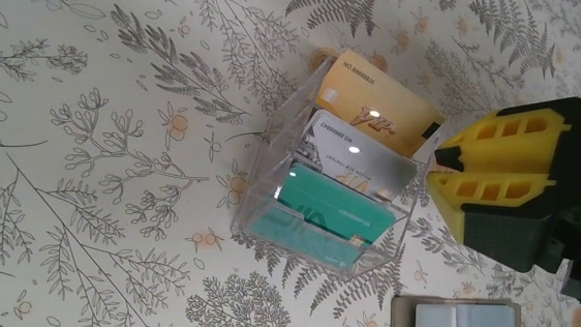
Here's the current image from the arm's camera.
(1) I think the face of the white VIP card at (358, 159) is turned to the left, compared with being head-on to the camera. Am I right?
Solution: nope
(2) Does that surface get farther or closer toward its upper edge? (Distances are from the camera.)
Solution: closer
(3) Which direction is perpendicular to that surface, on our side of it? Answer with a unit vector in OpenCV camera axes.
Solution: x=0.18, y=0.47, z=-0.86
